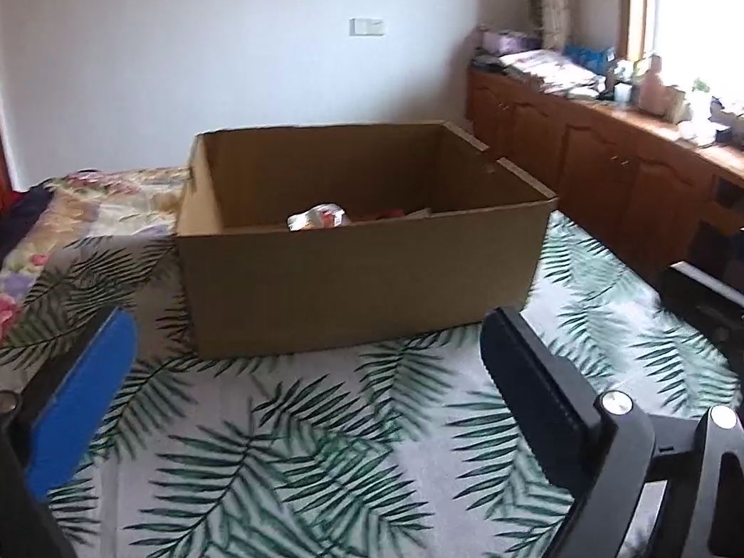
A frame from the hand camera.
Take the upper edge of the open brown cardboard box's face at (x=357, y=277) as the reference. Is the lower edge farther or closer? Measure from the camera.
Farther.
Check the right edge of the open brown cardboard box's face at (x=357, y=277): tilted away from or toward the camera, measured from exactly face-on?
Away.
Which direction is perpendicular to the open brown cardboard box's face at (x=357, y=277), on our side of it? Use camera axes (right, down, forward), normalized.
[0.28, 0.62, -0.73]
